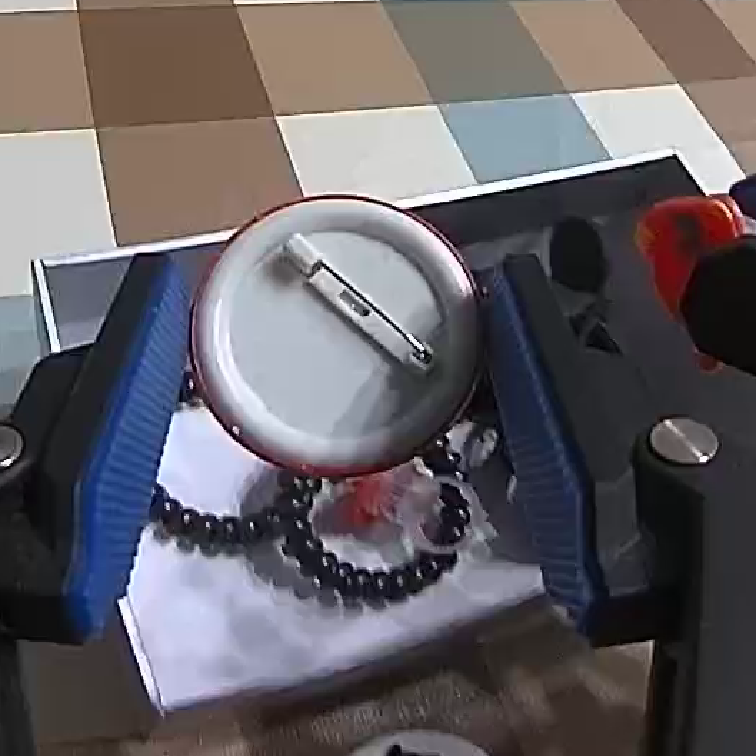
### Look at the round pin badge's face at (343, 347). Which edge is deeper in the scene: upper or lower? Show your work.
Normal (right, down, forward): x=0.07, y=-0.28, z=-0.96
Result: Upper.

